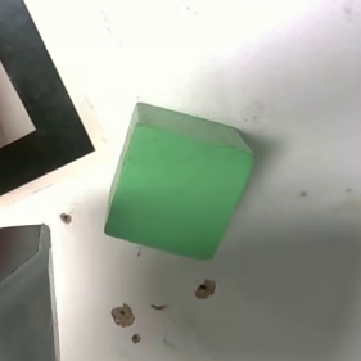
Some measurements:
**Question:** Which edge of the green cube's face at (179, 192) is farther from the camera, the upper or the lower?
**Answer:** the lower edge

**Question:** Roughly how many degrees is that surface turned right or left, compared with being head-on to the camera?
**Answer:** 5° right

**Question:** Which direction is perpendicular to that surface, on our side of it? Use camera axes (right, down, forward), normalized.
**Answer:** x=0.09, y=0.30, z=-0.95

